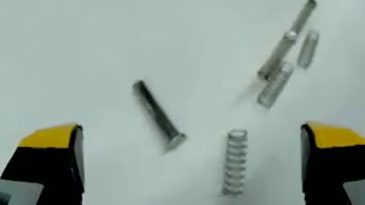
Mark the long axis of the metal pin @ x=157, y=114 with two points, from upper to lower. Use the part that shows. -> x=136, y=82 and x=179, y=145
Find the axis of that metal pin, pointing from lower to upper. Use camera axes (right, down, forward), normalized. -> [-0.57, -0.77, 0.28]
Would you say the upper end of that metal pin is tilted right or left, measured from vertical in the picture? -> Left
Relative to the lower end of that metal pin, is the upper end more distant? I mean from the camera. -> Yes
